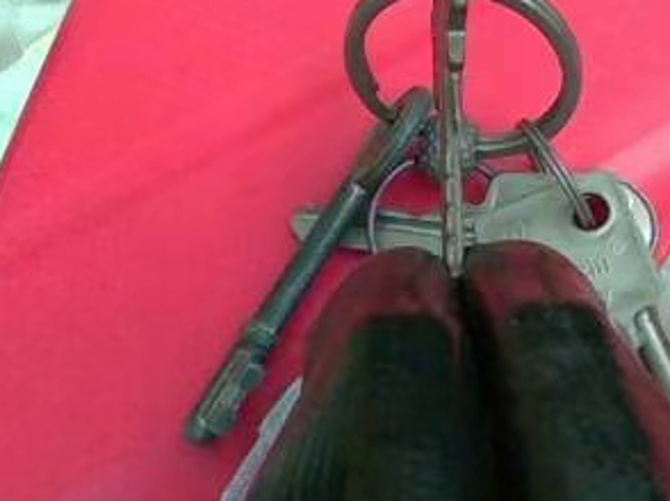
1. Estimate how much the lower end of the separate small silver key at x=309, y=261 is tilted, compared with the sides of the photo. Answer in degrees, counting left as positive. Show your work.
Ends: lower x=192, y=440; upper x=423, y=88
Result: 33
